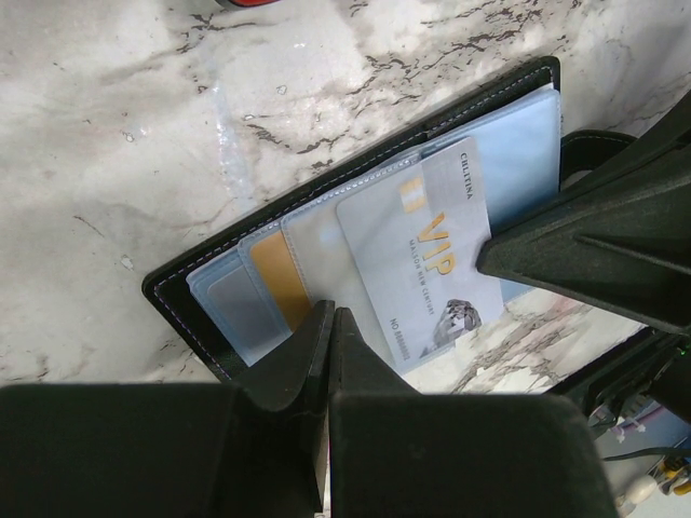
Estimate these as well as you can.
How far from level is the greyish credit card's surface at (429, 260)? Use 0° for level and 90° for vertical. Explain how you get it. Normal (right, down, forward): x=0.38, y=0.43, z=-0.82
Up: x=0.46, y=0.47, z=-0.75
Result: 6°
